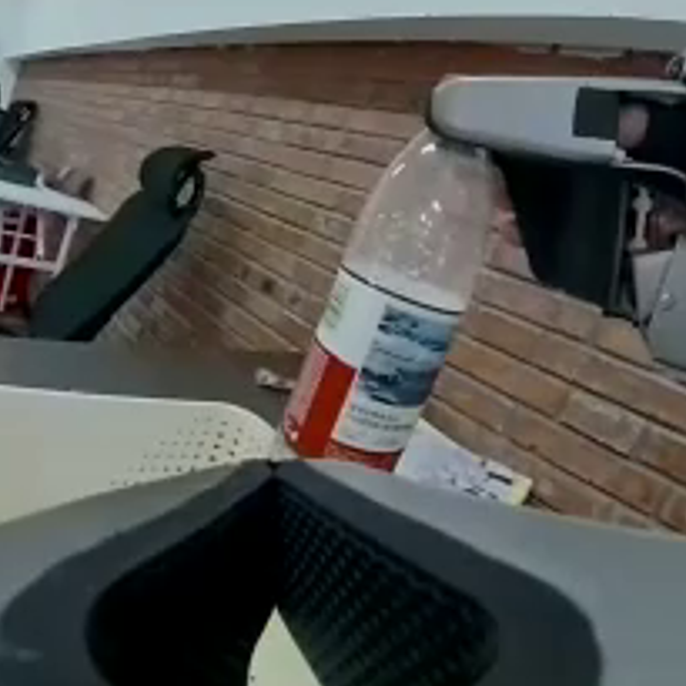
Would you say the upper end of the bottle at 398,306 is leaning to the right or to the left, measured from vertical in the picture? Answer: right
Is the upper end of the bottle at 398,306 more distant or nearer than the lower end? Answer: nearer
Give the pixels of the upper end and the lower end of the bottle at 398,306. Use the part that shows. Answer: 462,144 and 326,466
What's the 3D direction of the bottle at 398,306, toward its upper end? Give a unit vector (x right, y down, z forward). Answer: (0.38, -0.89, -0.24)
